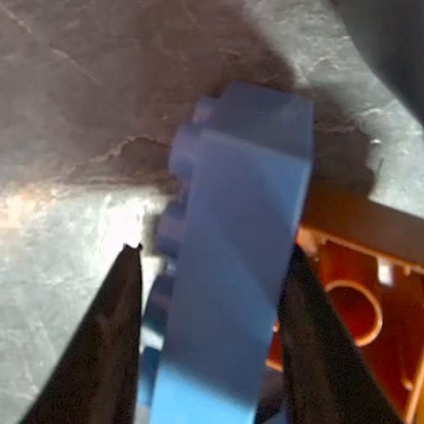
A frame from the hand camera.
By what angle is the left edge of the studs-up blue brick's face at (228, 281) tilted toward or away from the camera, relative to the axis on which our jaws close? 6° away
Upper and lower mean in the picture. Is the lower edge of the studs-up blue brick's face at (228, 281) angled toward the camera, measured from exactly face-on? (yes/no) no
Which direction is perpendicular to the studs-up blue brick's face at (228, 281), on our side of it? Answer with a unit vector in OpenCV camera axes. [-0.09, 0.50, -0.86]
